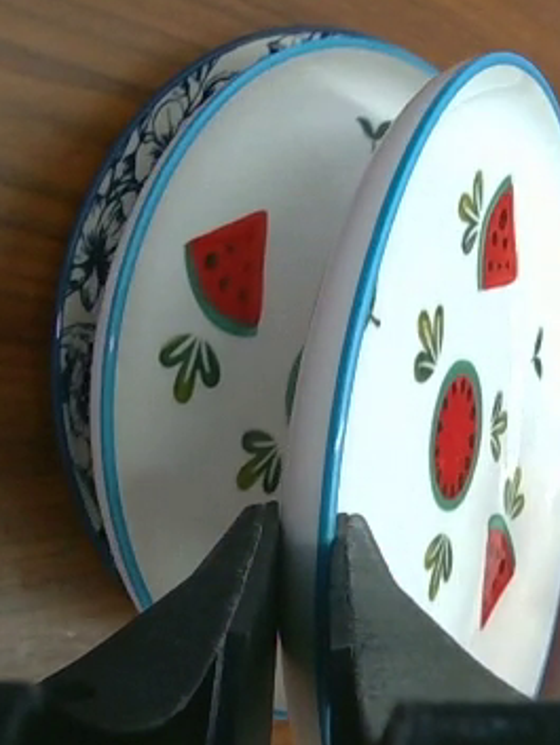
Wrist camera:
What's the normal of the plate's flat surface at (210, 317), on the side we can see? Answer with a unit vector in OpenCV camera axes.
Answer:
[0.69, 0.10, -0.72]
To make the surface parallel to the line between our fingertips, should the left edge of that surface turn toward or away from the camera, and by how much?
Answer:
Turn it away from the camera by 48°
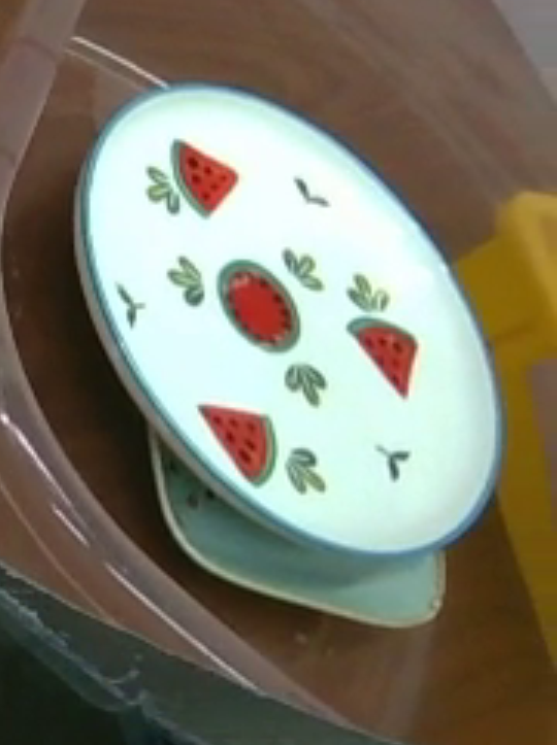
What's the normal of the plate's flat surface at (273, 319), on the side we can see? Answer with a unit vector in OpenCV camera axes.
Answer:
[0.71, -0.38, -0.59]
